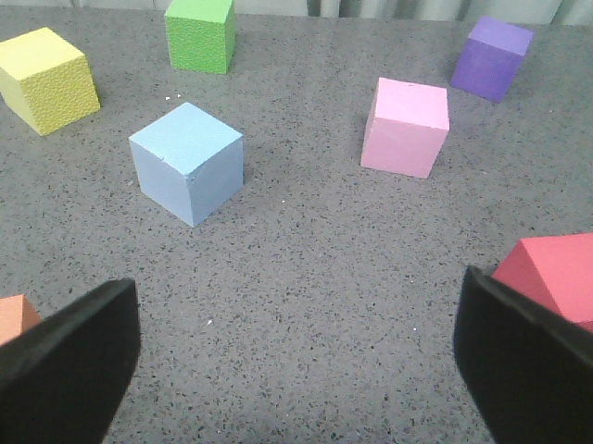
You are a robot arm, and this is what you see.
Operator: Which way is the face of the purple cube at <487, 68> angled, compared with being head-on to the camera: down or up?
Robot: down
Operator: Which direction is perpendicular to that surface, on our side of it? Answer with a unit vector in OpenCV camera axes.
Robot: x=-0.50, y=0.66, z=-0.56
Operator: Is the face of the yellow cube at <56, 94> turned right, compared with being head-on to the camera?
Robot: yes
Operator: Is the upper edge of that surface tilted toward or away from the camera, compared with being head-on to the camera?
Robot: toward the camera
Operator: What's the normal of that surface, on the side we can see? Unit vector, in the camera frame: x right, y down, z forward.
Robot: x=0.75, y=0.56, z=-0.35
